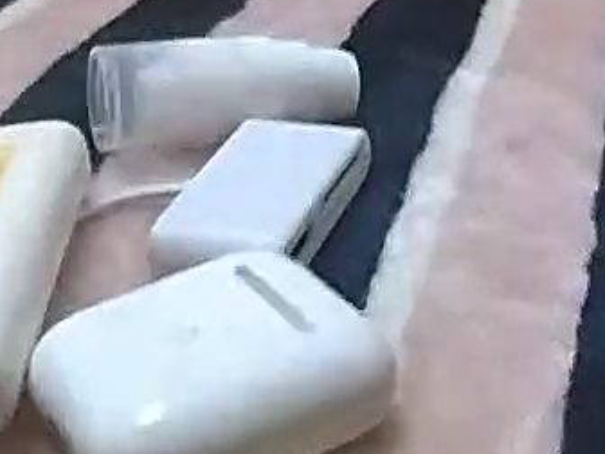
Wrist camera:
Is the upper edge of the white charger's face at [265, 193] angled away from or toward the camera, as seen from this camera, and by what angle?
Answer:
59 degrees away
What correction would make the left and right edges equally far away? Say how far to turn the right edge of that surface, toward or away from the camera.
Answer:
turn it 5 degrees away from the camera
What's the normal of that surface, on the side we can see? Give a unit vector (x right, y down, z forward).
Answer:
(-0.02, -0.84, -0.54)
